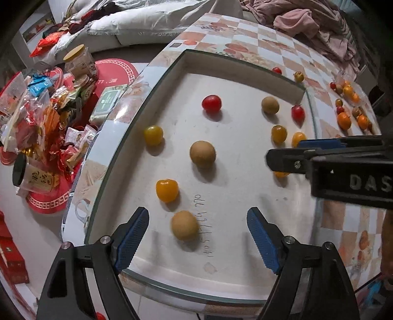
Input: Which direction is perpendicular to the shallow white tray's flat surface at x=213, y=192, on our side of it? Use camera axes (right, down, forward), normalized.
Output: (0.03, -0.37, -0.93)
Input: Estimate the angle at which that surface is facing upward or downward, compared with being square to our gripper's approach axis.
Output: 34° up
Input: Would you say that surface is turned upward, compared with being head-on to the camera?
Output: yep
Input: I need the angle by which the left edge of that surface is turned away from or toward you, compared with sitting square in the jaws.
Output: 1° toward
